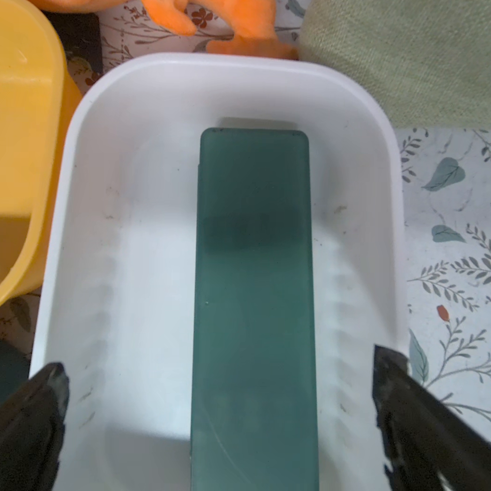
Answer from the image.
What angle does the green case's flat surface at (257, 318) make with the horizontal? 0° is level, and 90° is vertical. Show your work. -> Normal (right, down, forward): (0.05, -0.05, -1.00)
Up: (0.10, -0.05, -0.99)
Result: 3 degrees
